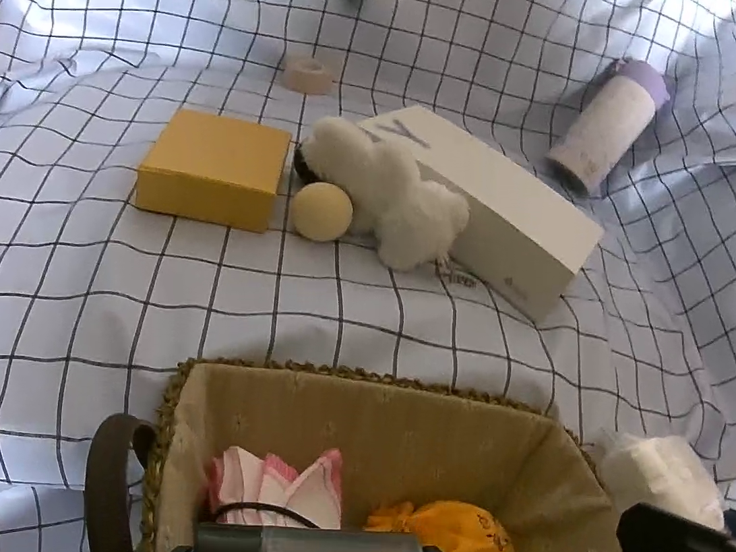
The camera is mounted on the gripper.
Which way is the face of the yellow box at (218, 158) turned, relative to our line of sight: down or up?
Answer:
Up.
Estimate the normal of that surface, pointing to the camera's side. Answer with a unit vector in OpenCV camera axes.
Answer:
x=0.37, y=-0.66, z=-0.66
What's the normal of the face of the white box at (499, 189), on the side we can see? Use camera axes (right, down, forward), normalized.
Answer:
x=0.27, y=-0.69, z=-0.67
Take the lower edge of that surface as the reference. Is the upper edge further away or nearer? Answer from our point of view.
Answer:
Further away.
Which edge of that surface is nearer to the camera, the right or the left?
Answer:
The left edge.
